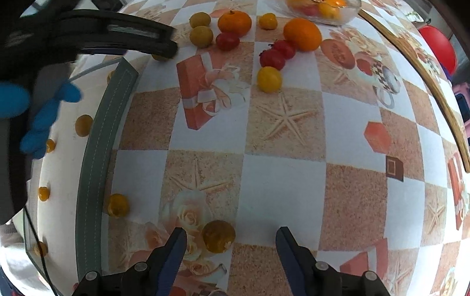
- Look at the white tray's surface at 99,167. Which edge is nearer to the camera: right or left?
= The left edge
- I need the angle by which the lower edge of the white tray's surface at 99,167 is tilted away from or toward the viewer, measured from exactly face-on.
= 7 deg away from the viewer
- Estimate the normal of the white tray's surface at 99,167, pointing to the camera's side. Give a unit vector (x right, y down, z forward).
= [0.99, 0.12, -0.09]
